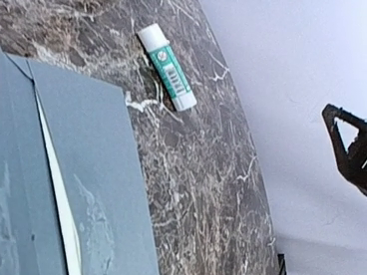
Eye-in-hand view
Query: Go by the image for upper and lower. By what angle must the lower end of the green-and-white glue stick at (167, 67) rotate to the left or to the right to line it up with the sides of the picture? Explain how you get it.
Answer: Ends: lower (187, 108); upper (146, 27)
Result: turn it 26 deg left
